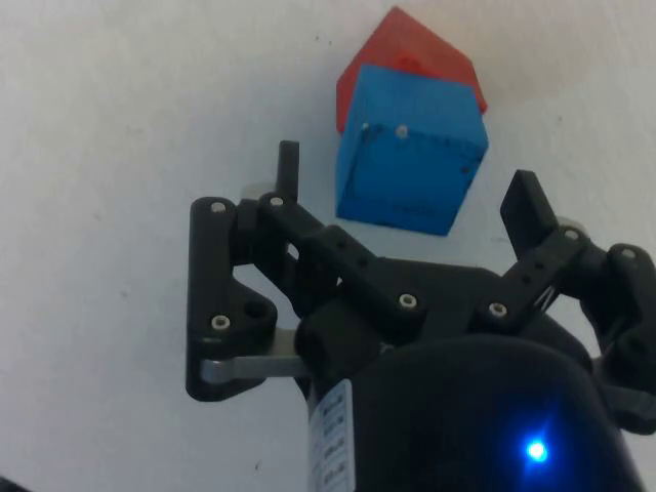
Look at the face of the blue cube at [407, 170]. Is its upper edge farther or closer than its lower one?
Closer.

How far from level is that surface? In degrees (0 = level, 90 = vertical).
2 deg.

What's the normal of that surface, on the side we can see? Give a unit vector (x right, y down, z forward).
(-0.03, 0.69, -0.73)

